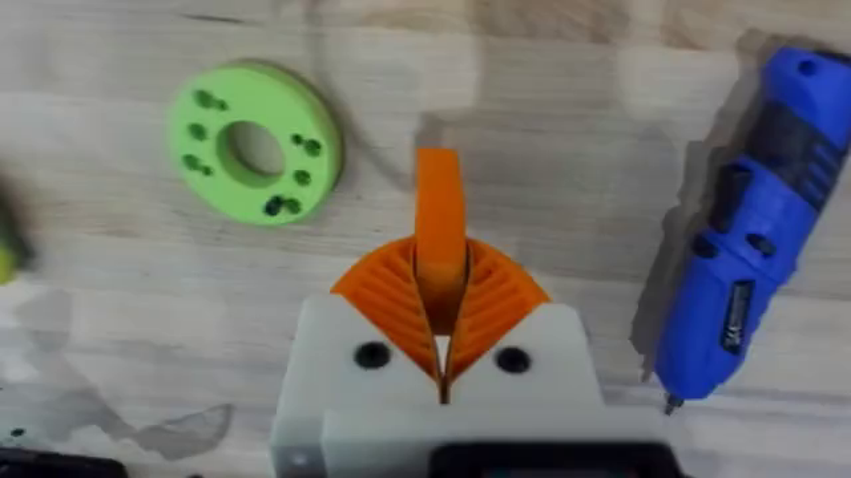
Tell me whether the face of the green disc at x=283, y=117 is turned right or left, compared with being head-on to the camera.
left
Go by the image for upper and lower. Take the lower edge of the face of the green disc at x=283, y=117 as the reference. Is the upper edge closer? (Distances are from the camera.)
yep
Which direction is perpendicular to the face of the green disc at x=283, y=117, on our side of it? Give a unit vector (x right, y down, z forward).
(-0.08, 0.51, -0.85)
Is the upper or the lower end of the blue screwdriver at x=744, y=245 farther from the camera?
lower
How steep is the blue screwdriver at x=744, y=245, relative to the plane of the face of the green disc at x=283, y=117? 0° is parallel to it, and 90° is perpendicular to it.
3 degrees
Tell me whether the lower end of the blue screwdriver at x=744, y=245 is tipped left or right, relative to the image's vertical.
left
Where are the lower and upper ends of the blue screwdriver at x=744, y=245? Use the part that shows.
x=669, y=414 and x=831, y=52
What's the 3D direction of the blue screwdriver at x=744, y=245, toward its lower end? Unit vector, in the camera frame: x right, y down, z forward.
(-0.09, 0.88, 0.47)
